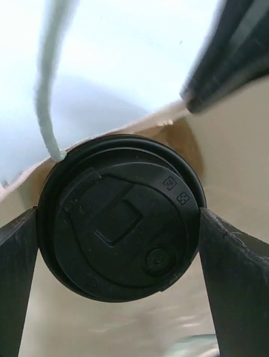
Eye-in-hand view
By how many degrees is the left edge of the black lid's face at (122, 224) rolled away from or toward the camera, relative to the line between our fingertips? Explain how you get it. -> Normal (right, down, forward): [0.19, 0.14, -0.97]
Line between the fingertips: [1.00, -0.01, 0.04]
Result: 9° toward the camera.
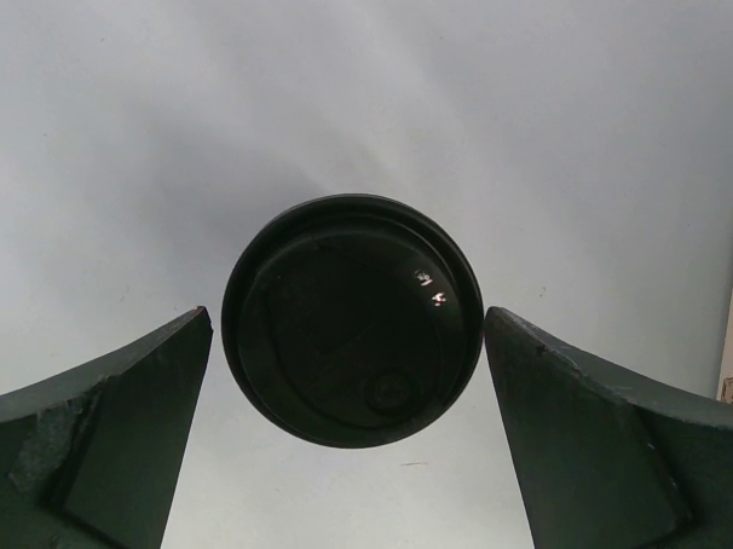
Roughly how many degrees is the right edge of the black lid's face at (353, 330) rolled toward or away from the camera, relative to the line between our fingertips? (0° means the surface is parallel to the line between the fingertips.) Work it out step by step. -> Normal (right, down, forward): [0.02, 0.24, -0.97]
Line between the fingertips: [1.00, -0.01, 0.03]
Result: 1° toward the camera.
